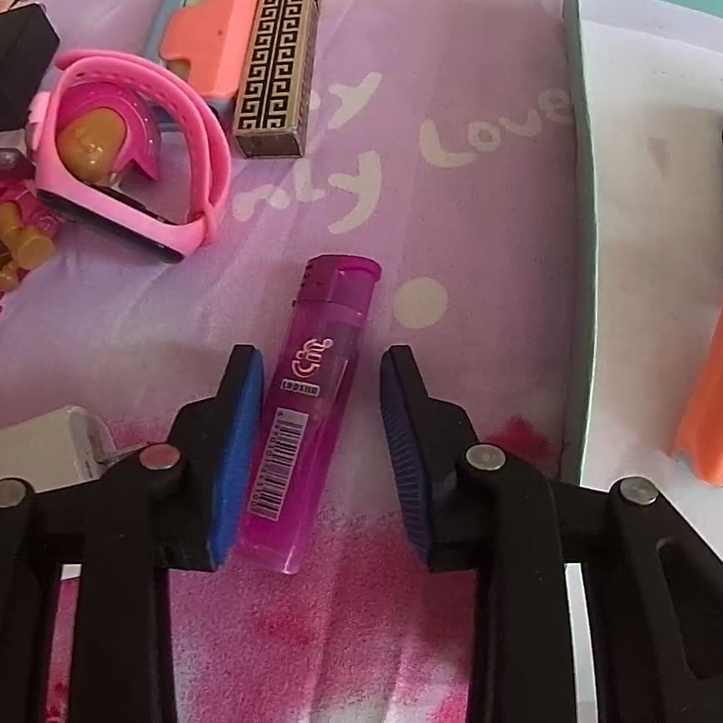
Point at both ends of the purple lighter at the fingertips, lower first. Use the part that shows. x=266, y=568 and x=345, y=252
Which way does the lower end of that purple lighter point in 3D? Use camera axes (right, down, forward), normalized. [-0.20, 0.95, -0.23]
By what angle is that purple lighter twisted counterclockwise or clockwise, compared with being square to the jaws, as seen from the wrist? Clockwise by 18 degrees.
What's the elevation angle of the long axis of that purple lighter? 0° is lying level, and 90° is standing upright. 2 degrees.
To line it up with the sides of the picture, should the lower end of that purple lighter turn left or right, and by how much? Turn it right by 14 degrees.
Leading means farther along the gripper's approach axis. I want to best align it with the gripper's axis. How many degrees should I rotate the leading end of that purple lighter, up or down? Turn it down by 48 degrees.
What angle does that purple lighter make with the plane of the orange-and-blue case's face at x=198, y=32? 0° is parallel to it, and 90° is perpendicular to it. 5 degrees.
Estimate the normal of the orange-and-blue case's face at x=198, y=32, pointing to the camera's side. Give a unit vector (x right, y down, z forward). [-0.06, -0.16, -0.98]
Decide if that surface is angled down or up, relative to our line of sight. Up.
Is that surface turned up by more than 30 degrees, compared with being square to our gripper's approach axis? Yes.
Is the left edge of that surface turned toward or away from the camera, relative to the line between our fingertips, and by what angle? Away by 8 degrees.
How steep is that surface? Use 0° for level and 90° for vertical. 3 degrees.
